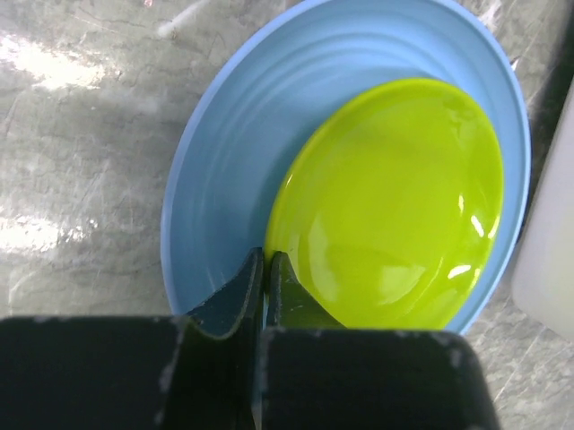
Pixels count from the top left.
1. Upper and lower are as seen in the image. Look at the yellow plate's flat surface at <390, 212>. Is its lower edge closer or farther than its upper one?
farther
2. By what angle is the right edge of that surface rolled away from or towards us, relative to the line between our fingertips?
23° away from us
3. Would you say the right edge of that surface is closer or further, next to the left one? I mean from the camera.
further
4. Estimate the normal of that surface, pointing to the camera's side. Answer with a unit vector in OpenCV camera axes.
[0.38, 0.28, -0.88]
